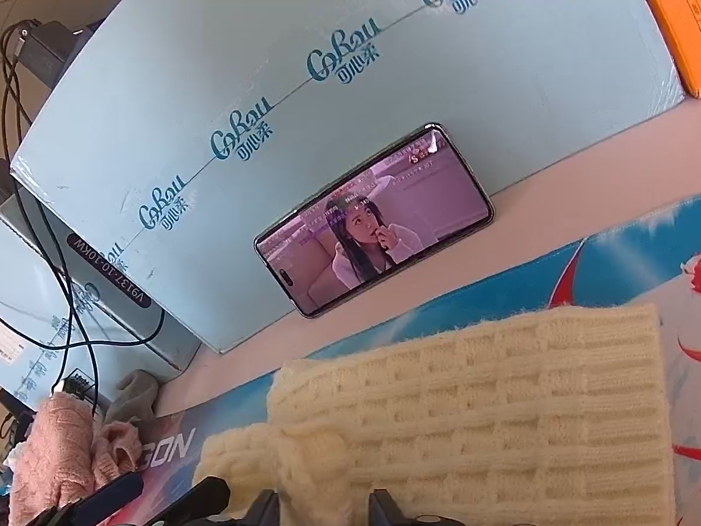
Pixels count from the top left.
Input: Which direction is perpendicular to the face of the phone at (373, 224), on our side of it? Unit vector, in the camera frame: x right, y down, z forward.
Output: [-0.25, 0.27, -0.93]
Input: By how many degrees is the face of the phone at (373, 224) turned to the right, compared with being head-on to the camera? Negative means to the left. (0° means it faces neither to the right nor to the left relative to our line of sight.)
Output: -12
